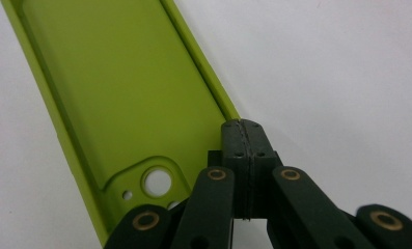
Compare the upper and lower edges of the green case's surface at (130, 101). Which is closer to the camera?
the lower edge
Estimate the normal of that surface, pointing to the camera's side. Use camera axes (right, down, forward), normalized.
x=0.12, y=-0.23, z=-0.97
